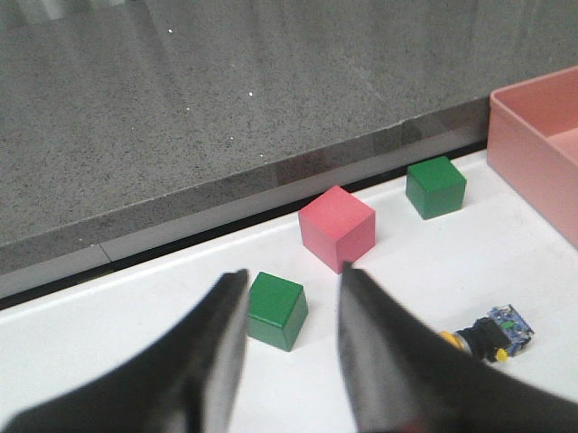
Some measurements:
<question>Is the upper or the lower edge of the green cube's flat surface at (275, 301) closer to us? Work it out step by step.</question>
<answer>Normal (right, down, forward): x=-0.15, y=-0.65, z=-0.75
Result: The lower edge</answer>
